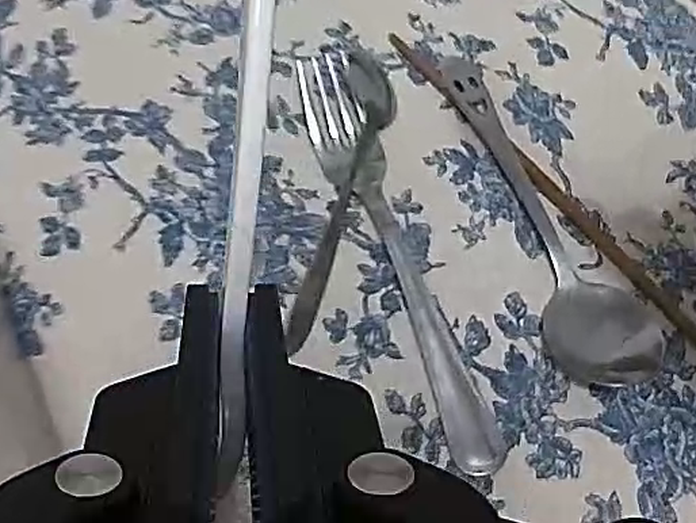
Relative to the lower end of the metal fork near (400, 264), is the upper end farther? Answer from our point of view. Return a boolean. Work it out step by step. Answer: Ends: upper (303, 56); lower (491, 472)
Axis, lower to upper (right, down, forward): x=-0.35, y=-0.83, z=0.43
Result: True
